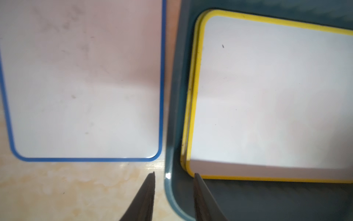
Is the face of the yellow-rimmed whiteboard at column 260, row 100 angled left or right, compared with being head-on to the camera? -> right
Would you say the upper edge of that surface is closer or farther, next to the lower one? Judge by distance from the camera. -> closer
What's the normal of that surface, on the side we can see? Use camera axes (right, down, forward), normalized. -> [0.08, 0.20, -0.98]
